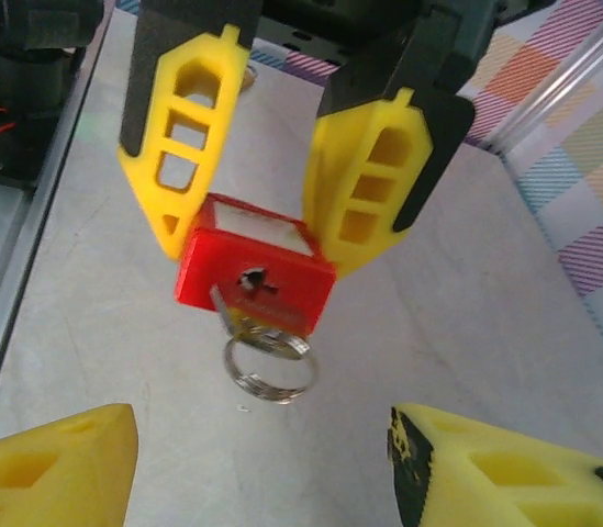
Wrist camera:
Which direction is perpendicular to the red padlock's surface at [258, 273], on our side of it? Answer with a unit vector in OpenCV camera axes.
(0.20, 0.38, -0.91)
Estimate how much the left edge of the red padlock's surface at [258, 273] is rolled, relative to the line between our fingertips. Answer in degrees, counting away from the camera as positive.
-6
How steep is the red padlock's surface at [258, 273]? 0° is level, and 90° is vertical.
60°.
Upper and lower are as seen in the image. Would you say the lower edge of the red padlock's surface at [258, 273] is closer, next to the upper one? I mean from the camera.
No.
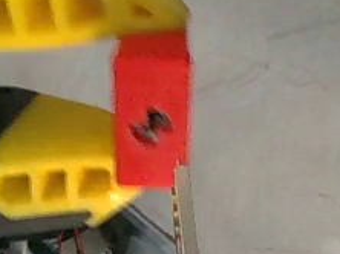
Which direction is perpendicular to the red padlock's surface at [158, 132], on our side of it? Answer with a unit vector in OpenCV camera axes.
(-0.02, 0.41, -0.91)
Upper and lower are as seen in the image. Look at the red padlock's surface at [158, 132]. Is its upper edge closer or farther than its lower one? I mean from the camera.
Closer.
